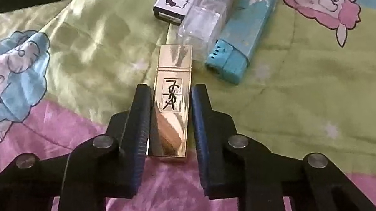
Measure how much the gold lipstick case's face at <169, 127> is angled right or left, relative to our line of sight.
left by 7 degrees
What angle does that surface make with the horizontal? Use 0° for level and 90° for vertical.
6 degrees
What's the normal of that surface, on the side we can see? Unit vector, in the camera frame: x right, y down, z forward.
[-0.06, -0.22, -0.97]
